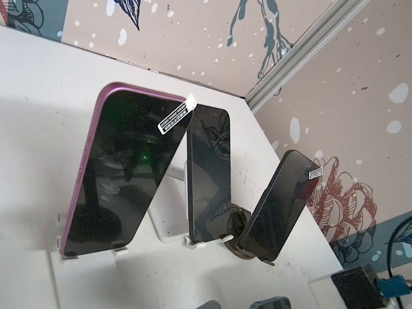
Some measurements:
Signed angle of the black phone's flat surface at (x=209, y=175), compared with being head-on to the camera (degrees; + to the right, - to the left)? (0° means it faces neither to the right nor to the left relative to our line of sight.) 50
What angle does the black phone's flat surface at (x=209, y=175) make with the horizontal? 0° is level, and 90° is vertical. 32 deg.
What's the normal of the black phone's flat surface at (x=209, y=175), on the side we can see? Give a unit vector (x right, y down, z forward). [0.76, -0.07, -0.65]
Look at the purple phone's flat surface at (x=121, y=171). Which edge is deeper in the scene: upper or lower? Lower.
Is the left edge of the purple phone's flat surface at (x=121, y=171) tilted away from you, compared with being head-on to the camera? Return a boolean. False
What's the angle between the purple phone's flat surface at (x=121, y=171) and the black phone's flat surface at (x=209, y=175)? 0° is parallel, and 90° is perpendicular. 41 deg.
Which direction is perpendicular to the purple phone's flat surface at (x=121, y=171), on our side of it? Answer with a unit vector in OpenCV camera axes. [0.58, 0.60, -0.55]
